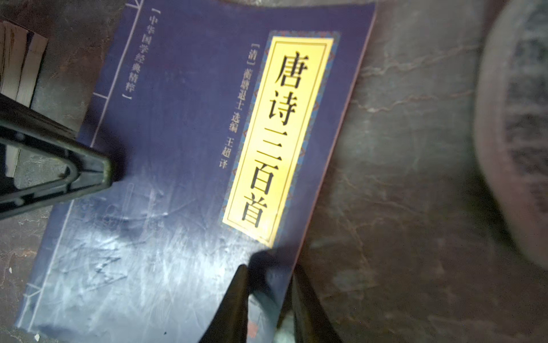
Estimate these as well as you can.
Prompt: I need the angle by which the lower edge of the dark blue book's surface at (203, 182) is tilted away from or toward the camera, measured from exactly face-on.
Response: 3 degrees away

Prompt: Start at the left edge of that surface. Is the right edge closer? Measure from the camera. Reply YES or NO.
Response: YES

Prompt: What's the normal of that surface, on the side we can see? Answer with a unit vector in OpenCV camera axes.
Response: [-0.24, 0.00, -0.97]

